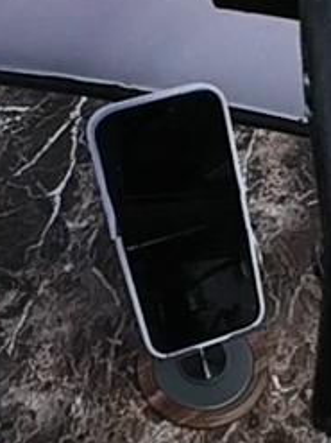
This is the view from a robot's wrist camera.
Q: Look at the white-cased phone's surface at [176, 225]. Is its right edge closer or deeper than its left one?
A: deeper
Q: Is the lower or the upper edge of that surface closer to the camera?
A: the upper edge
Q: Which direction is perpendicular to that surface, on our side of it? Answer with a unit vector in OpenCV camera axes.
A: (0.22, 0.29, -0.93)
